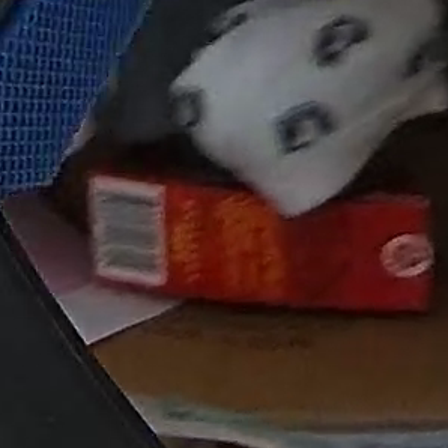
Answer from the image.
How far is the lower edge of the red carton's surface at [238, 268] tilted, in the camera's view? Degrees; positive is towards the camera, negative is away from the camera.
-24
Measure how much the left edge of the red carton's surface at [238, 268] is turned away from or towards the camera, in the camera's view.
13 deg away
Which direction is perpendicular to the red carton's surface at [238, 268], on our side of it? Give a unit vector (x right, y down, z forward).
[-0.23, 0.35, -0.91]
